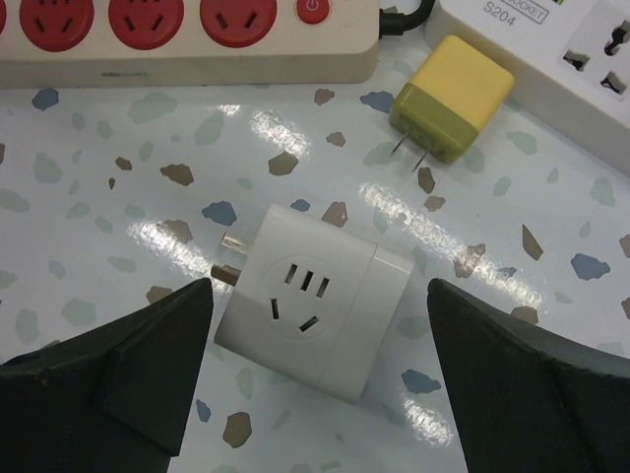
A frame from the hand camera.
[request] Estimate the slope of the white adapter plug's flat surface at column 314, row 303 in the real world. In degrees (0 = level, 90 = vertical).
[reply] 1 degree
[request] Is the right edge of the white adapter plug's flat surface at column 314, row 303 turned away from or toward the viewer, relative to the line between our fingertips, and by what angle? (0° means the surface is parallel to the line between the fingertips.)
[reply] 5 degrees toward
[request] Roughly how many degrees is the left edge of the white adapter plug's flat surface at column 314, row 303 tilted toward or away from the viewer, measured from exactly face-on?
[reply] 6 degrees away
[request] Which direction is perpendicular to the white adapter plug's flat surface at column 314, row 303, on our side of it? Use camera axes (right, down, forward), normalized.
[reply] (-0.10, -0.05, -0.99)
